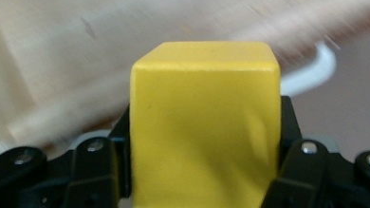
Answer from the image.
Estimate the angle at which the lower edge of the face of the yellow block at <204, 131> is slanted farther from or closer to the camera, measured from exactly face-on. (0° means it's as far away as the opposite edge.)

farther from the camera by 21 deg

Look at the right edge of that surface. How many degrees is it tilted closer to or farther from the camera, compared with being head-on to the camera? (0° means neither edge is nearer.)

closer to the camera by 5 deg

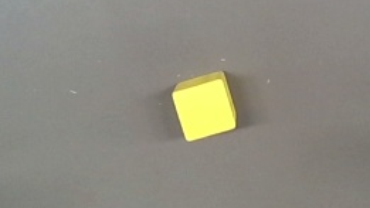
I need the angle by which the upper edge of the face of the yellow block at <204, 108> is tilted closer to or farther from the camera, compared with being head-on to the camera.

closer to the camera by 13 deg

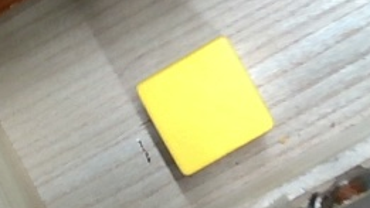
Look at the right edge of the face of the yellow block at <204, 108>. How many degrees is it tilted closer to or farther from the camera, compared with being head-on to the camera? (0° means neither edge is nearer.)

closer to the camera by 5 deg

